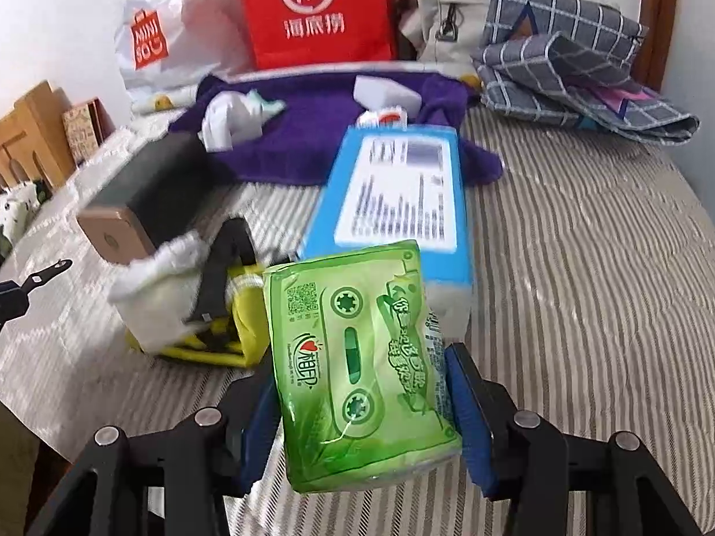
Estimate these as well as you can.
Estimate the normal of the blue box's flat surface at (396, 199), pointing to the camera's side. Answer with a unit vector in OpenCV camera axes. x=-0.08, y=-0.64, z=-0.76
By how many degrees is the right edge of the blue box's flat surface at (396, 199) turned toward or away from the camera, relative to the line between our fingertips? toward by 4°
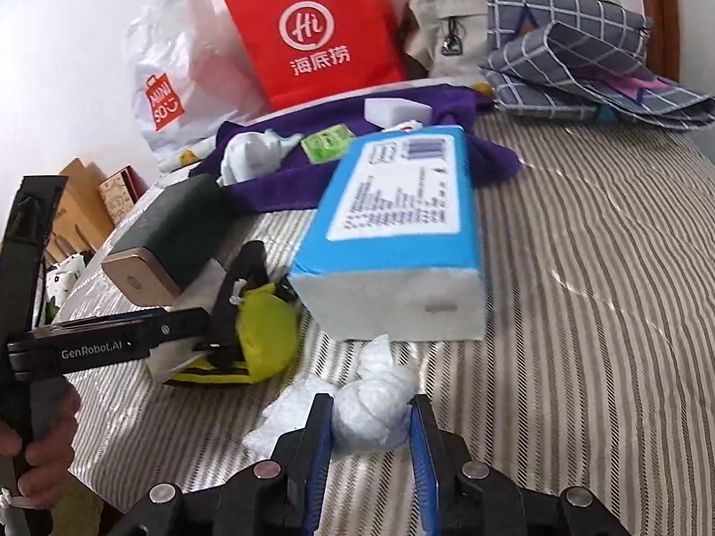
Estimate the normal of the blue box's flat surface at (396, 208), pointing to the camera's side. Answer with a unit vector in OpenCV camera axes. x=-0.26, y=-0.70, z=-0.66
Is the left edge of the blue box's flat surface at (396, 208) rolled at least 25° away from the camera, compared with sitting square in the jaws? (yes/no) no
